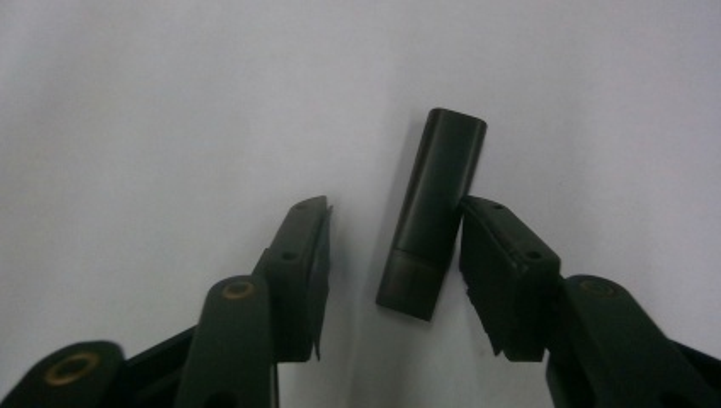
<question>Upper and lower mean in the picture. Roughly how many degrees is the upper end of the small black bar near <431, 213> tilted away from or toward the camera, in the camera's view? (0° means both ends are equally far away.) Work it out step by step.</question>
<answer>Ends: upper <461, 113>; lower <401, 313>
Axis, lower to upper (right, down, forward): (0.32, -0.93, 0.19)
Result: 14° away from the camera.</answer>
